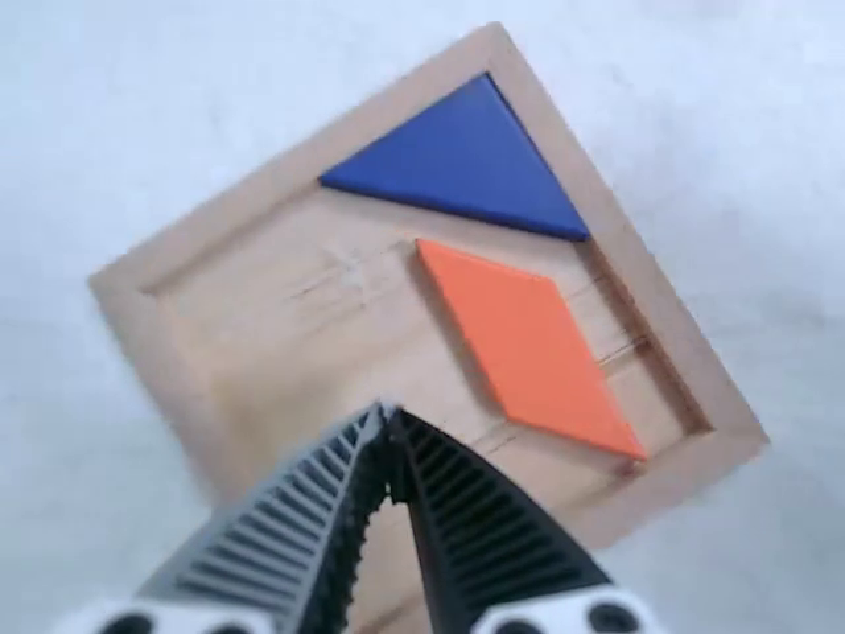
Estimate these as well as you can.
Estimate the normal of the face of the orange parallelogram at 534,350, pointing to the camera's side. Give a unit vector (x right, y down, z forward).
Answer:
[-0.05, -0.02, -1.00]
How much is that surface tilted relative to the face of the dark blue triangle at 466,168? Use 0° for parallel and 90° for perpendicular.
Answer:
4 degrees
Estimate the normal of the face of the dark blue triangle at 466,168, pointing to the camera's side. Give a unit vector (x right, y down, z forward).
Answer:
[-0.04, -0.09, -0.99]
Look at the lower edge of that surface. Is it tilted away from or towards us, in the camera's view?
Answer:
Towards us
